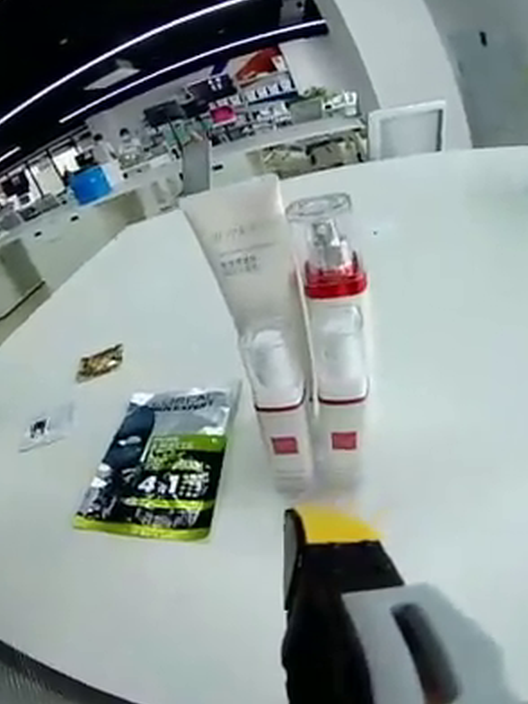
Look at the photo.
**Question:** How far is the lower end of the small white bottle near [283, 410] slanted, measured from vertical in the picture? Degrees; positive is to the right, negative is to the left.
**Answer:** 11

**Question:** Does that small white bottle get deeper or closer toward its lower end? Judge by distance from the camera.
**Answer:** deeper

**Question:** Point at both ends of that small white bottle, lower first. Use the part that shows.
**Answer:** [296, 495] and [264, 325]

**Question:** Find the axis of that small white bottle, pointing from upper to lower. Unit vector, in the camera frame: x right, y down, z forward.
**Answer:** [0.21, 0.85, 0.49]

